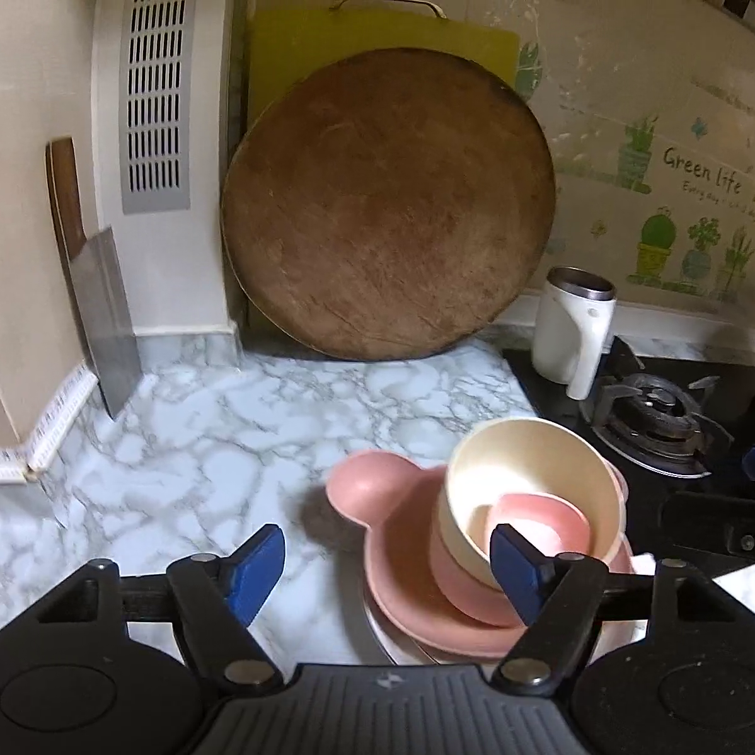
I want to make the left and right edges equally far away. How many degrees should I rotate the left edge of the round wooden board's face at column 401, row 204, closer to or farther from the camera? Turn it 15 degrees farther from the camera.
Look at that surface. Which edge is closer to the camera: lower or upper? Upper.
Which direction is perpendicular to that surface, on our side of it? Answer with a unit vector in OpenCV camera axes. (0.21, 0.57, -0.80)
